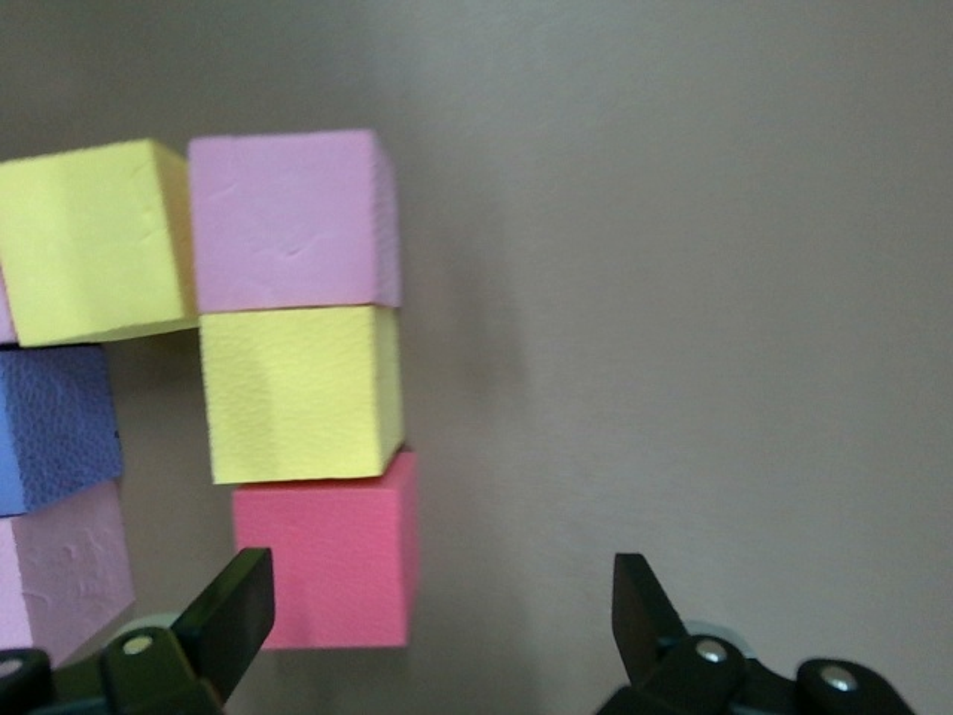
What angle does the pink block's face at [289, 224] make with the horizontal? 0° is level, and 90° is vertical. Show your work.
Normal (right, down, forward): (0.02, 0.04, -1.00)
Up: (0.02, 0.04, -1.00)
Result: 0°

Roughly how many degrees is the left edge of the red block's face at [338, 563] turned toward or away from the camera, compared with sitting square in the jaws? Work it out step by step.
Normal (right, down, forward): (0.04, 0.03, -1.00)
Line between the fingertips: (1.00, -0.02, -0.01)
Result: toward the camera by 3°

